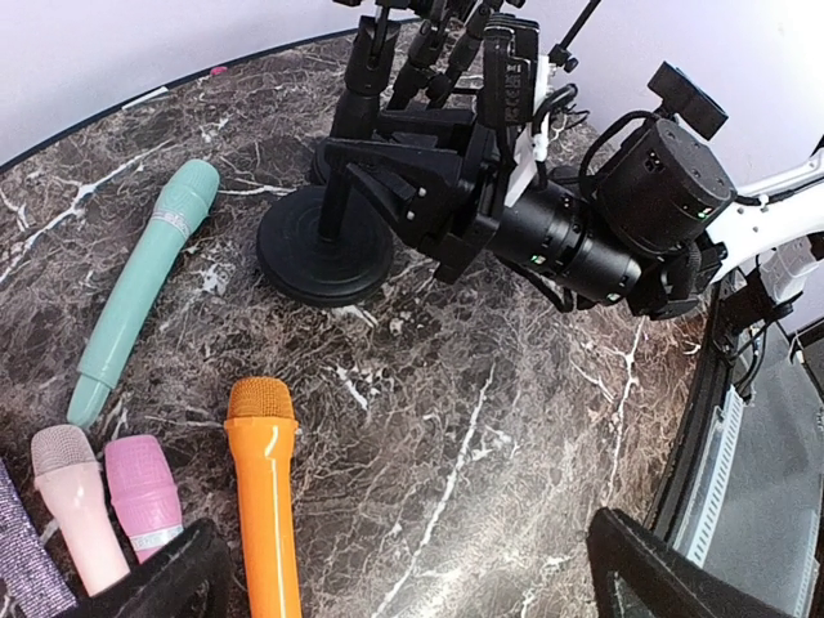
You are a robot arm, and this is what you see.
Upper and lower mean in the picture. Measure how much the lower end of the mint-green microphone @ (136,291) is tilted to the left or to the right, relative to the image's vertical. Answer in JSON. {"direction": "left", "degrees": 27}
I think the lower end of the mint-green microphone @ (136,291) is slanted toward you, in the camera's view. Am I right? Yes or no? Yes.
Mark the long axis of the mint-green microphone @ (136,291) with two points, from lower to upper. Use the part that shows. (78,426) and (209,164)
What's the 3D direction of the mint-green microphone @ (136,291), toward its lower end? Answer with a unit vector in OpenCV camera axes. (-0.20, 0.86, -0.47)
